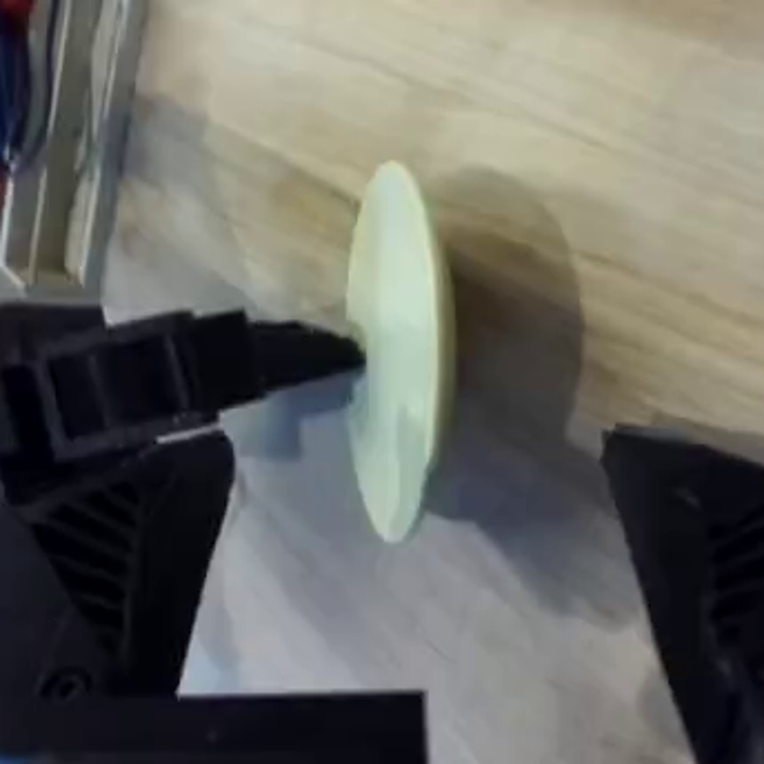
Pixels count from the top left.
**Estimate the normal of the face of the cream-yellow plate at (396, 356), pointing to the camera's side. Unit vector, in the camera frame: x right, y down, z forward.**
x=-0.98, y=-0.01, z=-0.22

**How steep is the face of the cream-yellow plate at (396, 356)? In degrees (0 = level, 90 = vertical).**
30°.

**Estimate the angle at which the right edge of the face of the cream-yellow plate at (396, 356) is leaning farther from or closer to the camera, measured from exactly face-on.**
77° closer to the camera.

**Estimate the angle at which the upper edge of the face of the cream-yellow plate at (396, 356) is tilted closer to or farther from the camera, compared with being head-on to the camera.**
3° farther from the camera.

